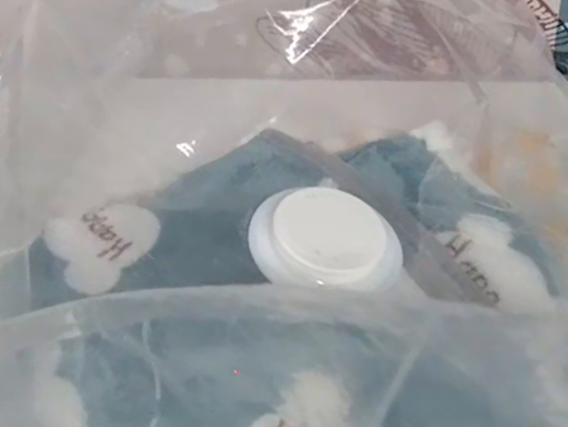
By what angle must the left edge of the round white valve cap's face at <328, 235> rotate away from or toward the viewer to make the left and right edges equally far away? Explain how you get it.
Normal (right, down, forward): [0.03, -0.72, -0.69]
Result: turn it 5° away from the viewer
